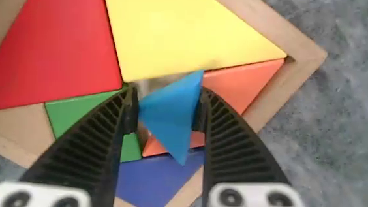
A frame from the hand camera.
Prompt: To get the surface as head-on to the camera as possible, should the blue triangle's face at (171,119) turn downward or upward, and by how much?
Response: turn it 32 degrees upward

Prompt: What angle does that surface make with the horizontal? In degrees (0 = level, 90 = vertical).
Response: 14 degrees

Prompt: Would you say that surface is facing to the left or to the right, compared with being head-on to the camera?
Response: to the left

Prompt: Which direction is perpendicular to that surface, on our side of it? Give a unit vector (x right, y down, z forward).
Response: [-0.16, 0.48, -0.87]

